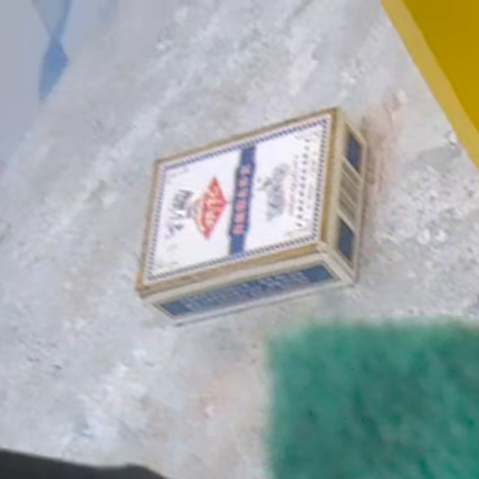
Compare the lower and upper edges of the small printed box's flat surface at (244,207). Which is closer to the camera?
The lower edge
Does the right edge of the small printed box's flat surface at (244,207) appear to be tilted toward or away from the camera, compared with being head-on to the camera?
Toward the camera
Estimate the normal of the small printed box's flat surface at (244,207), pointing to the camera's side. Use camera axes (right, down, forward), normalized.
x=-0.61, y=-0.57, z=-0.55
